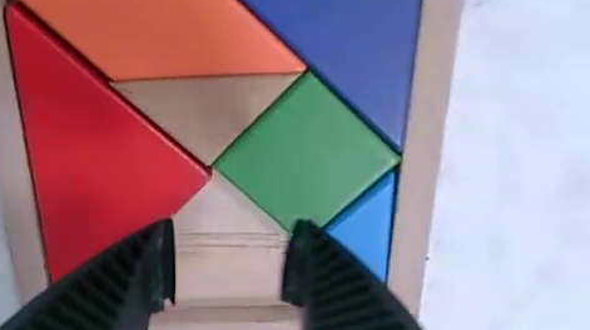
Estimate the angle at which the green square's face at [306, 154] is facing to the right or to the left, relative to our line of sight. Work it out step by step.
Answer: Normal (right, down, forward): [0.13, 0.40, -0.91]
Result: 9° right.
